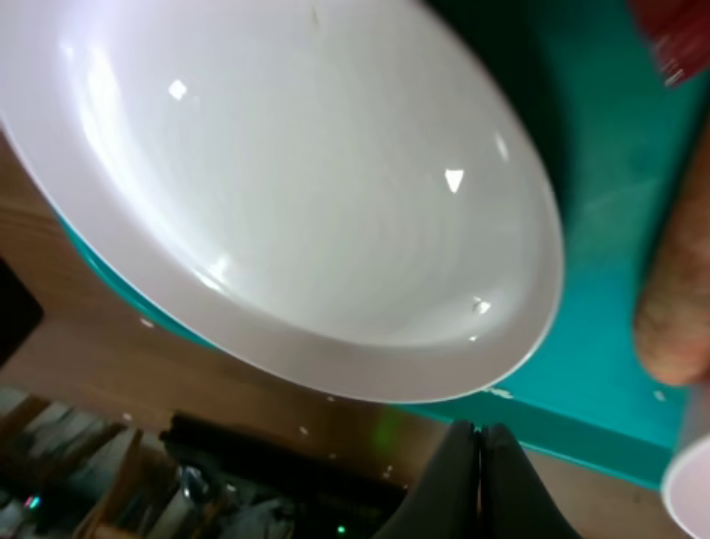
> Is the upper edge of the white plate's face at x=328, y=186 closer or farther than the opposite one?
closer
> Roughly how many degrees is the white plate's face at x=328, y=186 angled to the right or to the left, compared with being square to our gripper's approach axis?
14 degrees left
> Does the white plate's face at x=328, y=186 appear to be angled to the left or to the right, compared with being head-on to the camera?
left
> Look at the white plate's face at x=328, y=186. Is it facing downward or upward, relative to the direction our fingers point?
down
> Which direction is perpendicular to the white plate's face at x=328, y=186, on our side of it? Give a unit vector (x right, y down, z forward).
(-0.41, 0.68, -0.62)
